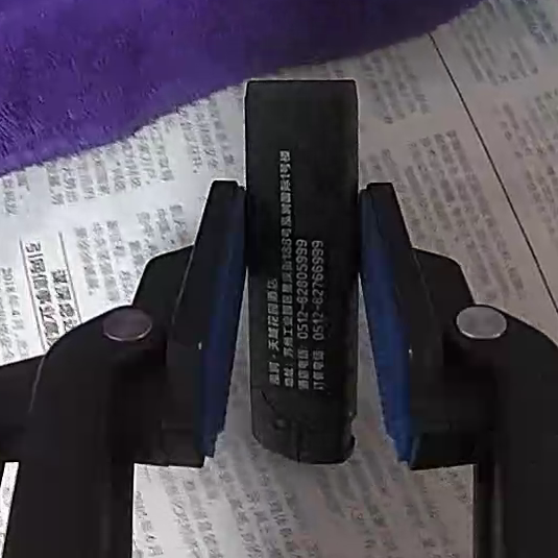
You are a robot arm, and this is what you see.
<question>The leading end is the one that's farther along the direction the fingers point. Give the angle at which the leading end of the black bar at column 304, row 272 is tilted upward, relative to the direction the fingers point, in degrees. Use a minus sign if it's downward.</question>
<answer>63</answer>
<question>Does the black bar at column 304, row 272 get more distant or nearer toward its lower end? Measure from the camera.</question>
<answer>More distant</answer>
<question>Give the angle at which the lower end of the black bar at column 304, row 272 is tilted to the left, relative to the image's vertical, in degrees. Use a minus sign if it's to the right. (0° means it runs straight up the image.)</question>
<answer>2</answer>
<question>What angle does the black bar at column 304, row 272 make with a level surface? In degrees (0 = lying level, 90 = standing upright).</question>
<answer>19 degrees</answer>
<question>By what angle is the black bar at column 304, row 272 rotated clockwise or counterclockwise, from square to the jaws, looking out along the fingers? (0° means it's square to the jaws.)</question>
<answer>1 degree clockwise</answer>
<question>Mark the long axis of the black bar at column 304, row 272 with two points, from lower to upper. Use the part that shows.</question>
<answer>column 299, row 464 and column 309, row 78</answer>
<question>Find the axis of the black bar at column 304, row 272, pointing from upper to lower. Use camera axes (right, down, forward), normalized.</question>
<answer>(-0.03, 0.99, 0.17)</answer>
